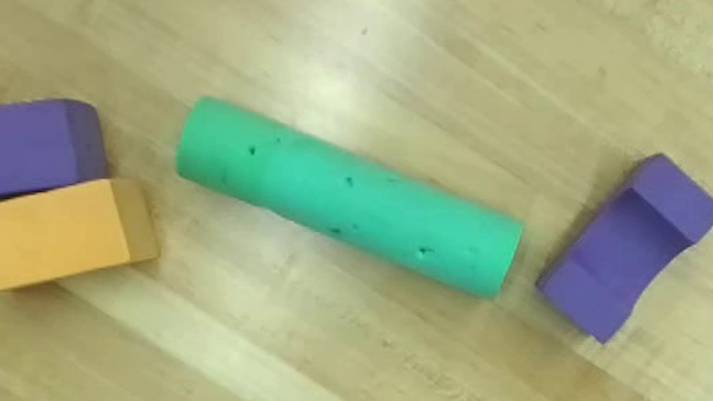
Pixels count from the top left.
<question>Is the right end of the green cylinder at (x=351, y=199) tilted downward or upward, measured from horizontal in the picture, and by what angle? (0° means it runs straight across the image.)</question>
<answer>23 deg downward</answer>
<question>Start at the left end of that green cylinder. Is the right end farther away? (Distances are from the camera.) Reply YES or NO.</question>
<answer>NO</answer>
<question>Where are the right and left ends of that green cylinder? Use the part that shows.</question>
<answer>(x=510, y=266) and (x=183, y=128)</answer>
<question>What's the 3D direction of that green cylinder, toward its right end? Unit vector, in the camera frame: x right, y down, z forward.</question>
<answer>(0.91, 0.37, -0.17)</answer>
